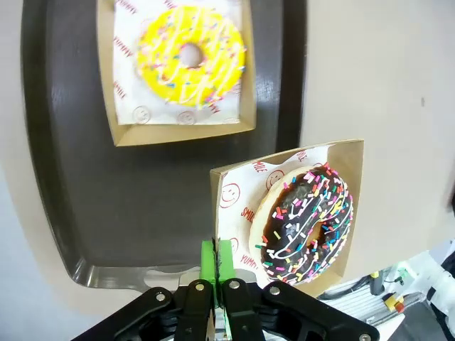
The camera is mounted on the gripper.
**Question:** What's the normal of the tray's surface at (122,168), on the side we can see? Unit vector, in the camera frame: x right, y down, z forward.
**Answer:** [0.23, 0.36, -0.90]

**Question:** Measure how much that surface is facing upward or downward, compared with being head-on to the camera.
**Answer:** 21° down

